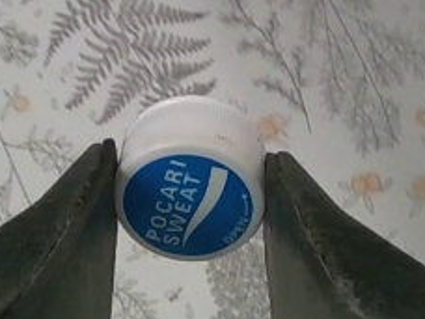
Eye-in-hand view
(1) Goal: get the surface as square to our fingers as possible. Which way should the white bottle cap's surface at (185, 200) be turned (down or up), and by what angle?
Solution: turn it 26° down
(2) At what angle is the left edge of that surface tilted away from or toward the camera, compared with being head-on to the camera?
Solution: 2° away from the camera
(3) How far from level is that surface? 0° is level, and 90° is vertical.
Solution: 45°
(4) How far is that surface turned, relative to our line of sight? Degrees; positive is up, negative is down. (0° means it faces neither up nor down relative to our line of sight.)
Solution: -34
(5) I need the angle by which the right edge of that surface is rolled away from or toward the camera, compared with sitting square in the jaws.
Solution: 0°
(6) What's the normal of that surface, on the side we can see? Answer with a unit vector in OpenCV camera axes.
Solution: [0.01, 0.51, -0.86]
